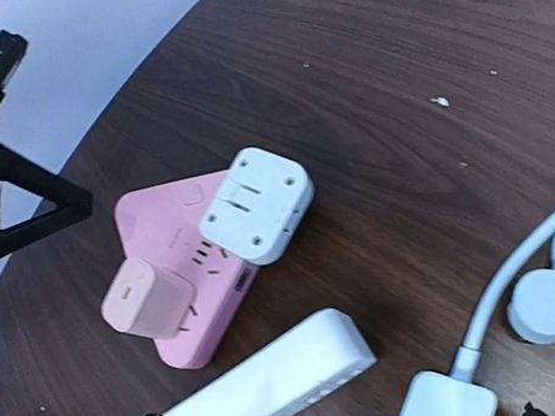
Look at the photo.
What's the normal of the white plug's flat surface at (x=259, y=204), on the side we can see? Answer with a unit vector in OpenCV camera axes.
(-0.38, -0.38, -0.84)
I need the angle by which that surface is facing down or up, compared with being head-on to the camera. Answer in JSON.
{"direction": "up", "degrees": 25}
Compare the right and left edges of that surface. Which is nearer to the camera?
Right
